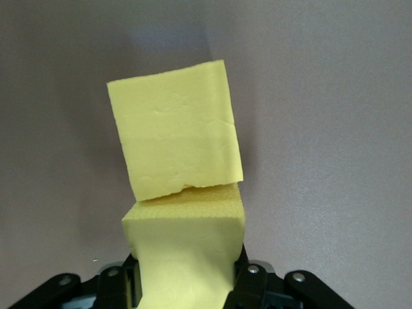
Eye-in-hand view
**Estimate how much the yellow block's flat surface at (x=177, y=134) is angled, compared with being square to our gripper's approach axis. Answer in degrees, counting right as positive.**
-3

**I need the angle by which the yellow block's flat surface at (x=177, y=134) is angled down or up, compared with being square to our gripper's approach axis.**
3 deg down

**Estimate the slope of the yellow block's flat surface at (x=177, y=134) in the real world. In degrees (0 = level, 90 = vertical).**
5 deg

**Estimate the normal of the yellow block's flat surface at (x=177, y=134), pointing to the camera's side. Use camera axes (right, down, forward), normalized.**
x=-0.06, y=0.16, z=-0.99

